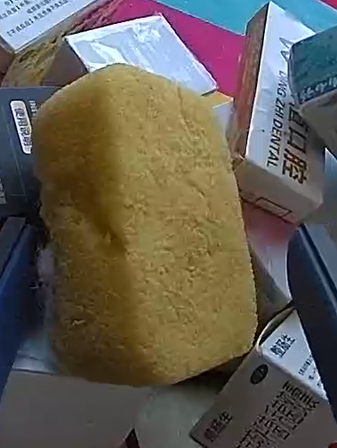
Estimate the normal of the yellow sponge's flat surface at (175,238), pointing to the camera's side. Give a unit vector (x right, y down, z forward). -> x=0.61, y=-0.15, z=-0.78
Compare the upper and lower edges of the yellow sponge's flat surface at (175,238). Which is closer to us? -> lower
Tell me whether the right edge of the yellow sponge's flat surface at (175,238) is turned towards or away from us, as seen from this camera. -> away
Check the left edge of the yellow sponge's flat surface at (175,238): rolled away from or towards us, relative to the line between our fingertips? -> towards
